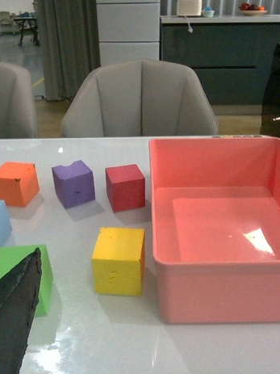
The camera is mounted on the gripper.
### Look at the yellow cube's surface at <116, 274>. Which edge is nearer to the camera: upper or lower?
Upper.

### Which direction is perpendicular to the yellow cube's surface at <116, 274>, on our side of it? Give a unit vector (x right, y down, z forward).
[-0.06, 0.53, -0.85]

